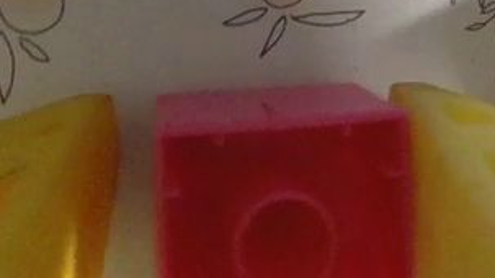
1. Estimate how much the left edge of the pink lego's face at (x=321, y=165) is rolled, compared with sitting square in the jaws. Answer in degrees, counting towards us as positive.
7
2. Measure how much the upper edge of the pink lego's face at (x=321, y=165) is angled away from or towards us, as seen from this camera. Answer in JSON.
{"direction": "towards", "degrees": 22}
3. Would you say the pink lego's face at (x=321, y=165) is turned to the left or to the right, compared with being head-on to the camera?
Right.
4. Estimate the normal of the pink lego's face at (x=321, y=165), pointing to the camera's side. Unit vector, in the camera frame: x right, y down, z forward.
[0.12, 0.34, -0.93]
